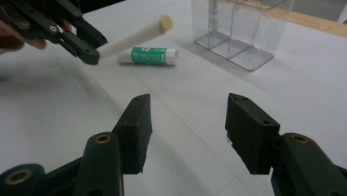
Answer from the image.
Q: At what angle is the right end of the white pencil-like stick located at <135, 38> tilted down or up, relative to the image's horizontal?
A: 24° up
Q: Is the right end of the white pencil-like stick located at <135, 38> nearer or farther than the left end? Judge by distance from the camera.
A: nearer
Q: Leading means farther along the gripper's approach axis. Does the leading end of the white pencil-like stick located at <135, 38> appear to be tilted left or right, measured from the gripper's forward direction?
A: left
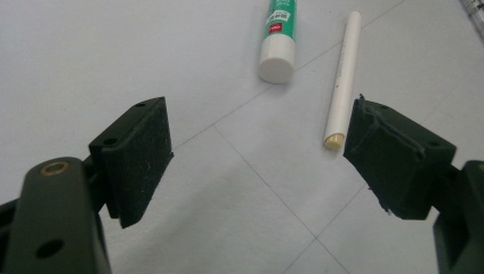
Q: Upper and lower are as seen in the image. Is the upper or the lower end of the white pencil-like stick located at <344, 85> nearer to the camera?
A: lower
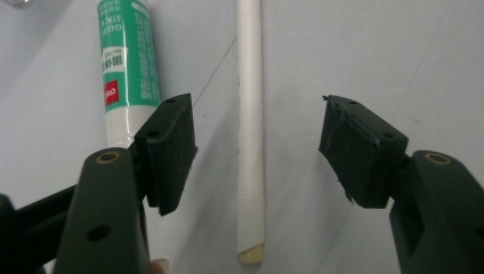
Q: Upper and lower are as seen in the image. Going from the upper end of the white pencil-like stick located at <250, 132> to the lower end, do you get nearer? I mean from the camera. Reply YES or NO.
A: YES
